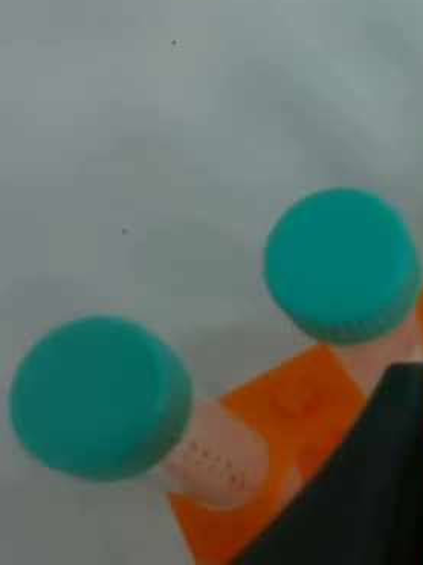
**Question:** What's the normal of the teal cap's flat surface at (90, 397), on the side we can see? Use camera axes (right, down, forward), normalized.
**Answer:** [-0.23, -0.33, -0.92]

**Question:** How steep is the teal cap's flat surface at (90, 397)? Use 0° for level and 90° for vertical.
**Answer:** 3°

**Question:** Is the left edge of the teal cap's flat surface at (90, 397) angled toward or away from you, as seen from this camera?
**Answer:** away from me

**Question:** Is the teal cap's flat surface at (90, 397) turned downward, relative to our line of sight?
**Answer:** no

